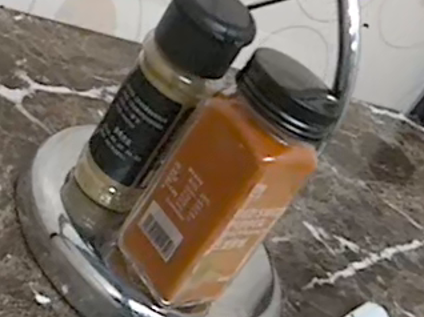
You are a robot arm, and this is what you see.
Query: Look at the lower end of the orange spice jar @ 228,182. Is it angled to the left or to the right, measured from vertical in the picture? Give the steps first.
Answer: Ends: lower 158,299; upper 300,63
Result: left
